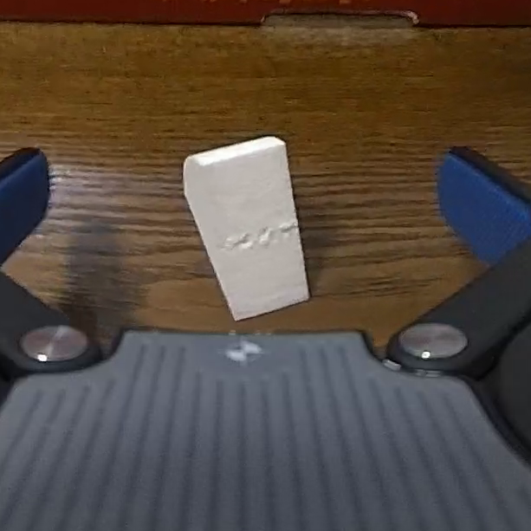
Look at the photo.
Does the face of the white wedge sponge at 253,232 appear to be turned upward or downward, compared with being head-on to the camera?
Downward
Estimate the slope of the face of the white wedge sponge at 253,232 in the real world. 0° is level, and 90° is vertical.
58°
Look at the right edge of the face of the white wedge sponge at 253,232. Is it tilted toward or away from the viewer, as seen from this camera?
Away from the viewer
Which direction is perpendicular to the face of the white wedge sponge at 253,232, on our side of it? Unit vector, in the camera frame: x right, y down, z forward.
x=0.25, y=0.42, z=-0.87
